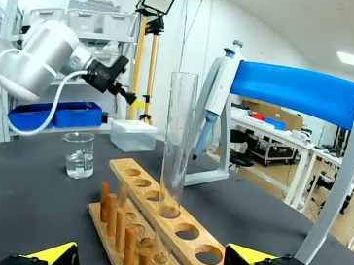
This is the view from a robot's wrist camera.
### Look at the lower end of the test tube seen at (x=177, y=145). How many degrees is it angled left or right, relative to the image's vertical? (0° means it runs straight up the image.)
8 degrees left.

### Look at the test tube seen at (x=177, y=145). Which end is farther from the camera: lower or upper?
The lower end.

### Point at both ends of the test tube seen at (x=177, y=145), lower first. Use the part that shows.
(x=166, y=217) and (x=186, y=73)

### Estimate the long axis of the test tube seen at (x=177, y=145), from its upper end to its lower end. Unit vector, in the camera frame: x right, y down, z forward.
x=-0.13, y=0.96, z=0.25

